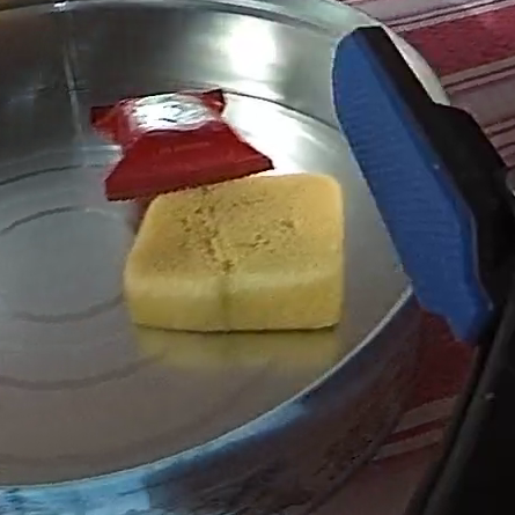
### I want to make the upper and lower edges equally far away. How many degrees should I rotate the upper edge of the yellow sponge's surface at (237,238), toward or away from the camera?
Turn it toward the camera by 46°.

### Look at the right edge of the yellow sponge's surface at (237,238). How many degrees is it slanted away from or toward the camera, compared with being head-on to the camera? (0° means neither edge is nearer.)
Toward the camera by 7°.

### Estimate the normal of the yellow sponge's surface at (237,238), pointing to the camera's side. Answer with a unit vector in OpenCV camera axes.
(-0.07, -0.70, -0.71)

